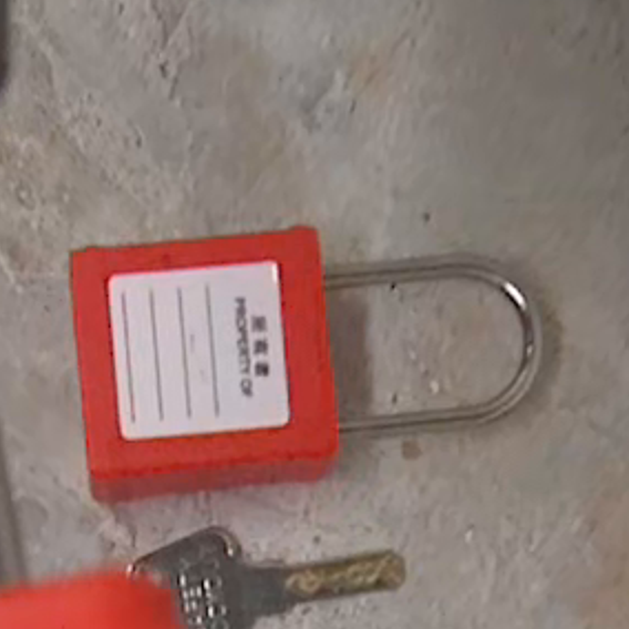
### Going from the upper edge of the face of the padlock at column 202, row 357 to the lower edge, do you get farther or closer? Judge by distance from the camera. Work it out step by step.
Normal (right, down, forward): x=0.12, y=-0.32, z=-0.94
Result: Closer.

